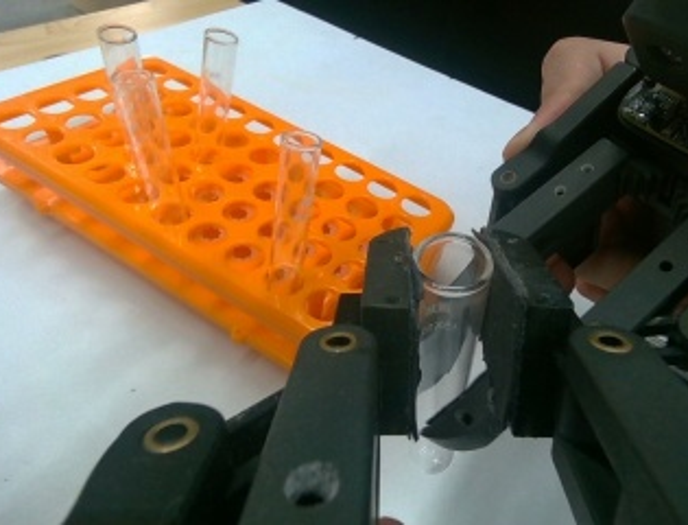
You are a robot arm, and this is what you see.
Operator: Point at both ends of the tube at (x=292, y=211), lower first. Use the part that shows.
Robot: (x=282, y=290) and (x=303, y=131)
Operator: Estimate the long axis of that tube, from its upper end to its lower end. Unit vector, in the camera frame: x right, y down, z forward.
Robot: x=-0.17, y=0.72, z=0.67
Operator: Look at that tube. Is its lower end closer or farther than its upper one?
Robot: Farther.
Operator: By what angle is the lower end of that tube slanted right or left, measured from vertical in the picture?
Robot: Left by 8°.
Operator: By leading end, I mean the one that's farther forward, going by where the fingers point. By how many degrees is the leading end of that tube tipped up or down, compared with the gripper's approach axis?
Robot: Down by 66°.
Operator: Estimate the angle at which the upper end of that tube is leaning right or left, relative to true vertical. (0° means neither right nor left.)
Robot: Right by 4°.
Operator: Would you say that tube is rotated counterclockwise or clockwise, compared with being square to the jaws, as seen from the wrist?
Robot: Clockwise.
